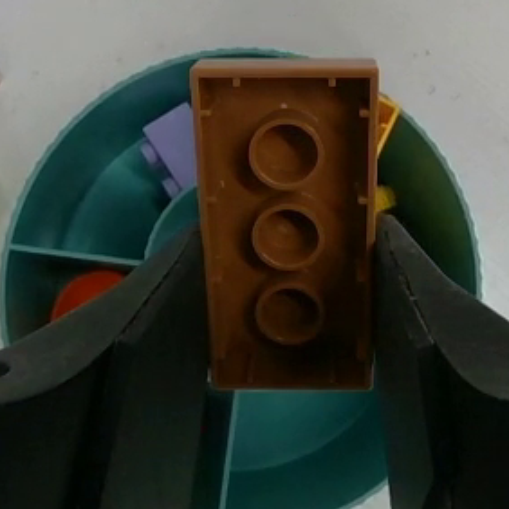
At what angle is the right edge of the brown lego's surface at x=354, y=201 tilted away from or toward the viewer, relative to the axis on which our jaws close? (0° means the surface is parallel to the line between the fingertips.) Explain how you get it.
Normal (right, down, forward): (-0.04, 0.38, -0.92)
Line between the fingertips: (1.00, 0.00, -0.10)
Result: 3 degrees away from the viewer

